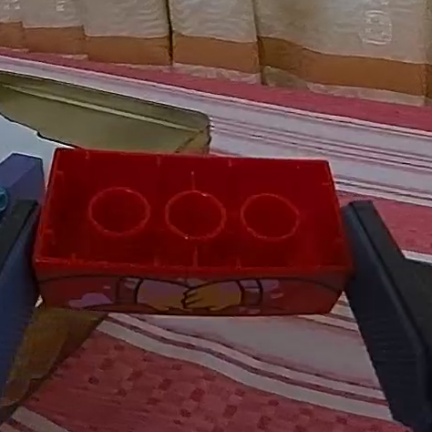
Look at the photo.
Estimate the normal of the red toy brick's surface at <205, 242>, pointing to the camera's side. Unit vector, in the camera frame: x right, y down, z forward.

[0.11, -0.47, -0.87]

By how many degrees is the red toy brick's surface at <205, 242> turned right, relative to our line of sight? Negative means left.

6

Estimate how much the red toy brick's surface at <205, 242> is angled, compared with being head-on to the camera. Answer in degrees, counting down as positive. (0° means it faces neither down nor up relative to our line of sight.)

-25

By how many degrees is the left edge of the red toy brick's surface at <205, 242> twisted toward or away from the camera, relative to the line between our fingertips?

toward the camera by 4 deg

